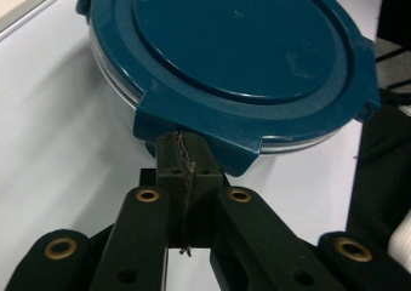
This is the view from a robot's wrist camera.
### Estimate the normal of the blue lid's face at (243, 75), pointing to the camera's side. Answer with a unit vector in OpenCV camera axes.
[0.30, -0.39, -0.87]

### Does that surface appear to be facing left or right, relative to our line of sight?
Right

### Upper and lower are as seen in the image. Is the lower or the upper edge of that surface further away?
The upper edge

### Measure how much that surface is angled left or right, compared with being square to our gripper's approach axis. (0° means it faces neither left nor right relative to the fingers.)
9° right

